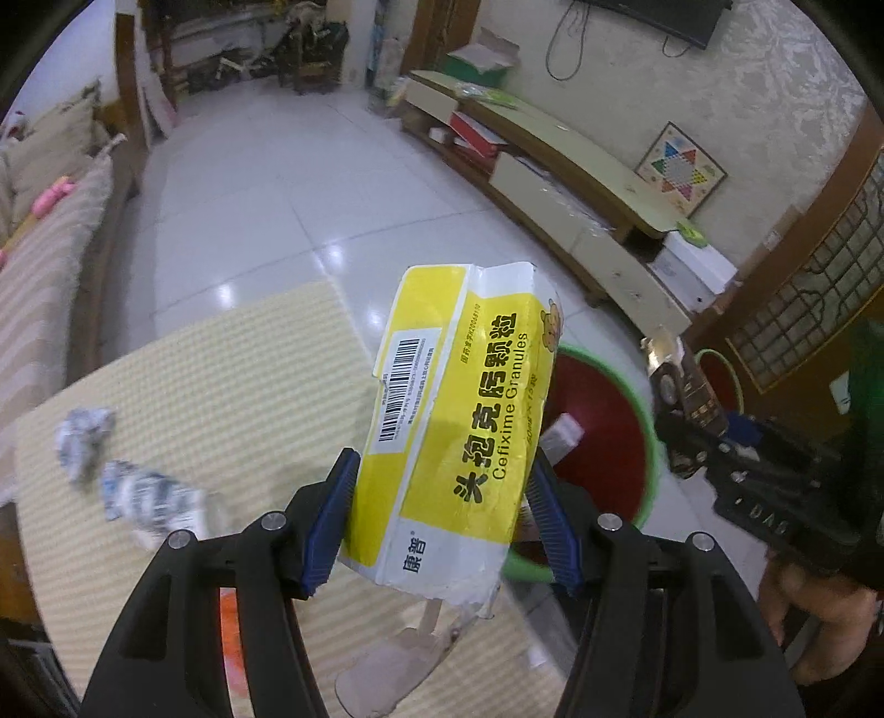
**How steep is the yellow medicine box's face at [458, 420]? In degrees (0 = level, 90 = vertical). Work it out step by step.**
Normal (right, down, forward): (-0.11, -0.46, -0.88)
Up: (0.21, -0.53, -0.82)
Result: 19°.

